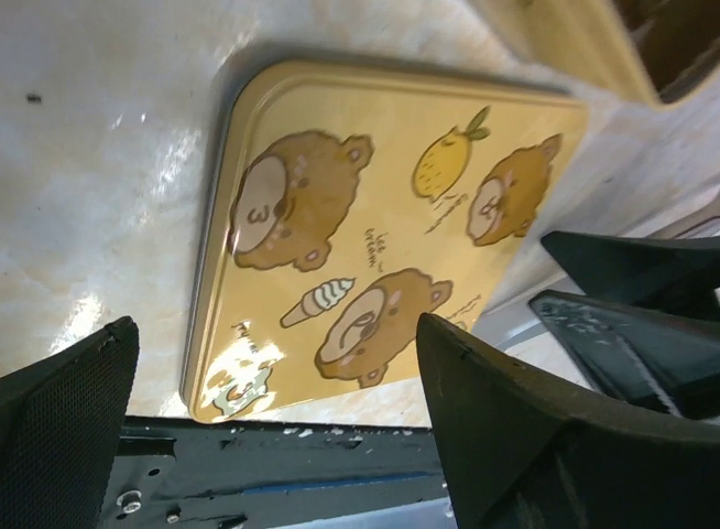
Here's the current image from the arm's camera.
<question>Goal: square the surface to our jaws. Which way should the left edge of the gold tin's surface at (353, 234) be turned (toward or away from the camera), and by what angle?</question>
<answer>turn it away from the camera by 25°</answer>
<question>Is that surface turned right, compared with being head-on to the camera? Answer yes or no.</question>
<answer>yes</answer>
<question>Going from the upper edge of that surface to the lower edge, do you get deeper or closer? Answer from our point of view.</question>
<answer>deeper</answer>
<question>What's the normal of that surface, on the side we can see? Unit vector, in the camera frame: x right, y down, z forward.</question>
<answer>(0.52, 0.61, -0.59)</answer>
